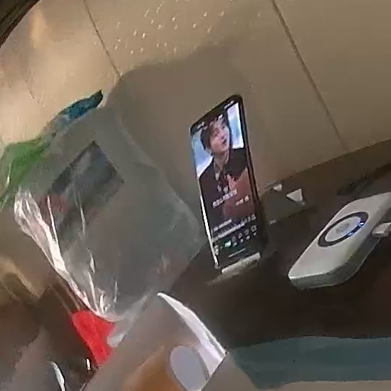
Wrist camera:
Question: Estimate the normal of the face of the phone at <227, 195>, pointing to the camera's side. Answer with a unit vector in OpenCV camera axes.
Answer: x=-0.76, y=0.06, z=-0.65

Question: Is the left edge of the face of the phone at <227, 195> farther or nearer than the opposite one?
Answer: farther

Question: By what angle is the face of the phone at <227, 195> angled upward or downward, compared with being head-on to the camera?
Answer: down by 4°

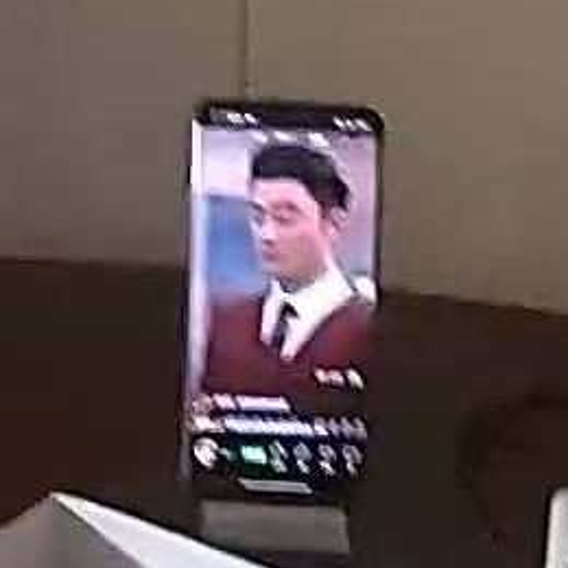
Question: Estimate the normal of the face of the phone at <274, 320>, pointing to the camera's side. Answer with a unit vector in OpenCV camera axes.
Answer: x=0.03, y=-0.07, z=-1.00

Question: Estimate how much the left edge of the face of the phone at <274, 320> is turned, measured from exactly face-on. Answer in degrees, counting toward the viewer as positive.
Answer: 2

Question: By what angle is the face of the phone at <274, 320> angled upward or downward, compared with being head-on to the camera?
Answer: up by 2°

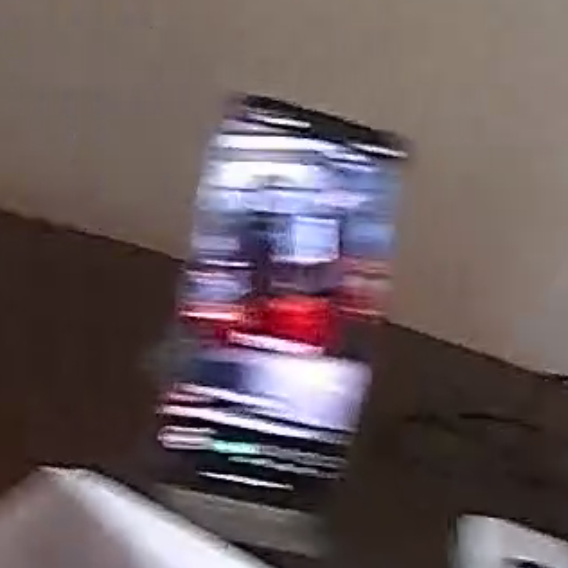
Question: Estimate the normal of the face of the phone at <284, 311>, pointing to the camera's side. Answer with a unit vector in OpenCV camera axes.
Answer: x=0.28, y=-0.01, z=-0.96

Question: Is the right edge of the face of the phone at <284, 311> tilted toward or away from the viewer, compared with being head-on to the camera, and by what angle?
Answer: away by 17°

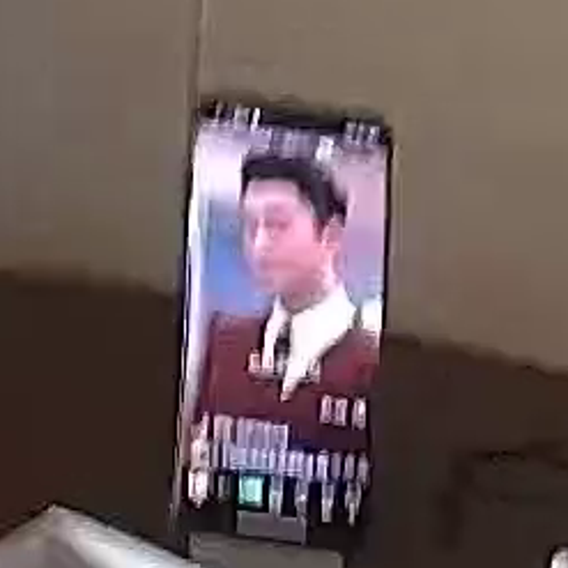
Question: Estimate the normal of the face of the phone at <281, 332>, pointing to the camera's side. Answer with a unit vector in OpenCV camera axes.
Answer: x=0.16, y=-0.10, z=-0.98

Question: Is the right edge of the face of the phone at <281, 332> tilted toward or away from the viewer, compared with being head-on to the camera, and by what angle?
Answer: away by 9°

